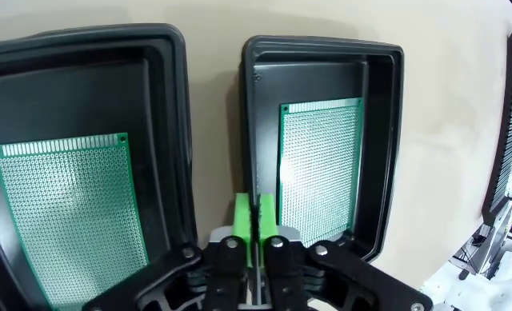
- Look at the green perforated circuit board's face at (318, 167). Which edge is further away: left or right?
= the right edge
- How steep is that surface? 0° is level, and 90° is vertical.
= 2°
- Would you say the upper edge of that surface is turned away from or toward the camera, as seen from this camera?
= toward the camera
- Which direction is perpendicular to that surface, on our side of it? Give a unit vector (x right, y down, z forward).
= x=0.46, y=0.30, z=-0.84
